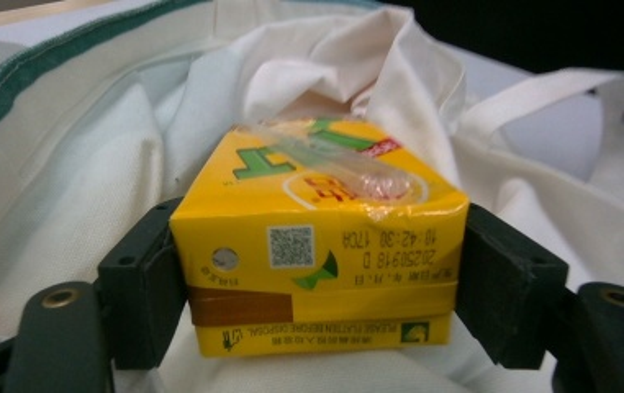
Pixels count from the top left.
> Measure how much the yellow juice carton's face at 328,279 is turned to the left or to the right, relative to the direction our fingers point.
left by 1 degree
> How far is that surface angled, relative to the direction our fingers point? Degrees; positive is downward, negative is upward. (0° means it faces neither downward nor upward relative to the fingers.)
0
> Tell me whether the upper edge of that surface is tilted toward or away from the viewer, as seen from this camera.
toward
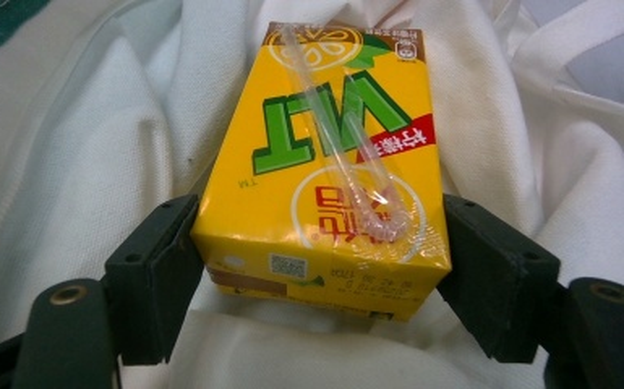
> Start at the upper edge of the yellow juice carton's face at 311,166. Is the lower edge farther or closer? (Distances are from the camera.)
closer
